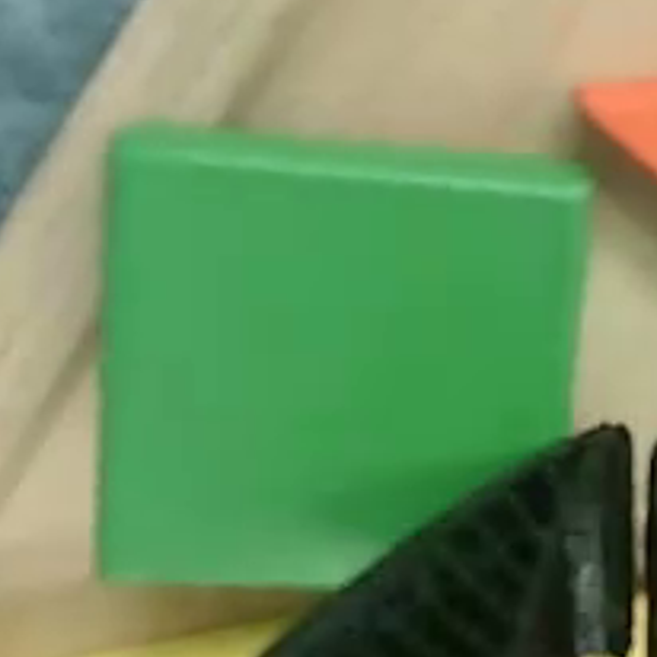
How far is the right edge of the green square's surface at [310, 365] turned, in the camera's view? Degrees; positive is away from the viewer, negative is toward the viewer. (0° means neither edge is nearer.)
-9
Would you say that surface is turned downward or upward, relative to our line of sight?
downward
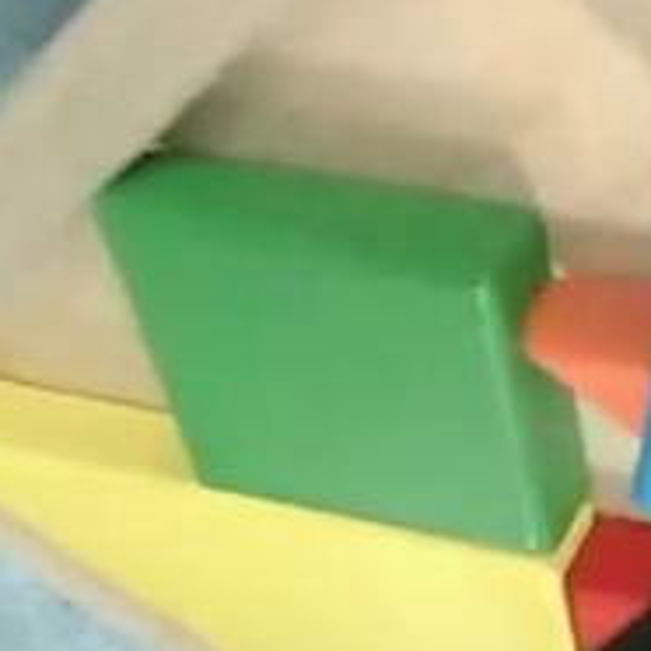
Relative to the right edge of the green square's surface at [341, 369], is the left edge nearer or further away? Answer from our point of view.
further away
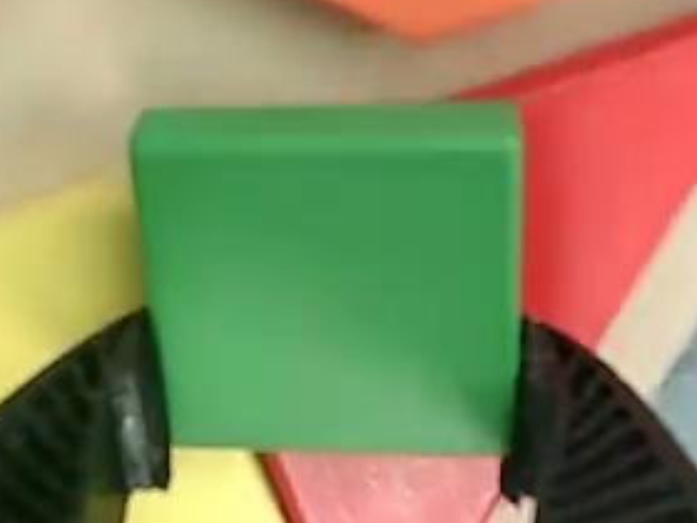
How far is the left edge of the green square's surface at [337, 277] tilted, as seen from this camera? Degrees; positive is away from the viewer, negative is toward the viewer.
6
